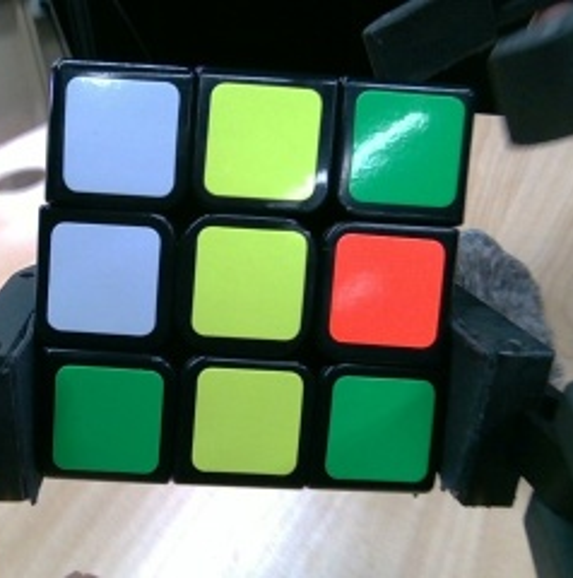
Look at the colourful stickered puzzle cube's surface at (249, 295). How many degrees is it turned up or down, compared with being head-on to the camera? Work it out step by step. Normal (right, down, forward): [0.16, 0.13, -0.98]
Result: 8° down.
